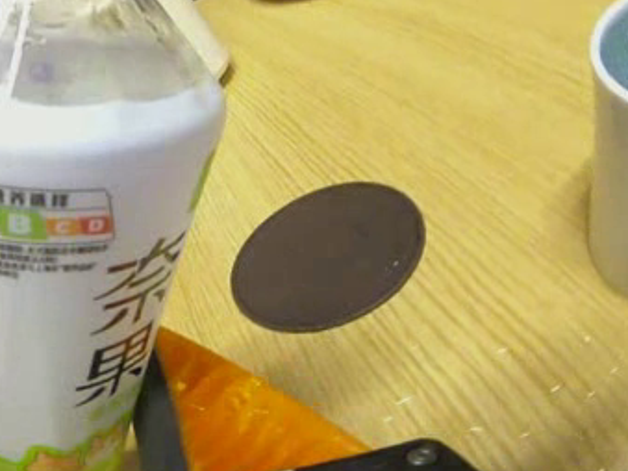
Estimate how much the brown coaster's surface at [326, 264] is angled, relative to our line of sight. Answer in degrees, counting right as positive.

-21

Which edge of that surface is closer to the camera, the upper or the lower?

The lower edge.

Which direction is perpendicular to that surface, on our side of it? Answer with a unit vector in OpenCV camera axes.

(-0.34, -0.53, -0.78)

